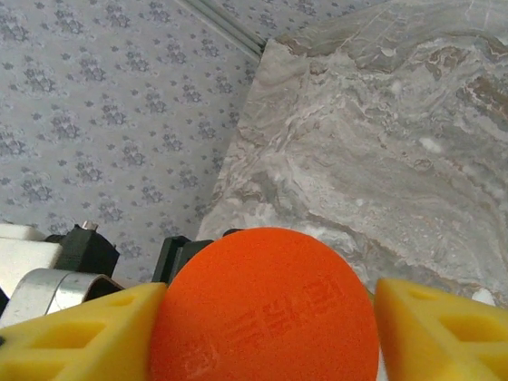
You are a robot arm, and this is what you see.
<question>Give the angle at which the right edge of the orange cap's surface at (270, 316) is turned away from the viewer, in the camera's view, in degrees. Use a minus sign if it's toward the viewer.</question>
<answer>-3</answer>
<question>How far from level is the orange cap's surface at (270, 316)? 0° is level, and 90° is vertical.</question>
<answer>41 degrees</answer>
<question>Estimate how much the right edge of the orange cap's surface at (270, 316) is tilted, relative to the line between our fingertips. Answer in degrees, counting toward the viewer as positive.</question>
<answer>3</answer>
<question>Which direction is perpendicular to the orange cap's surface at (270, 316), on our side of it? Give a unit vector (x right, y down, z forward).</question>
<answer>(-0.10, -0.38, -0.92)</answer>
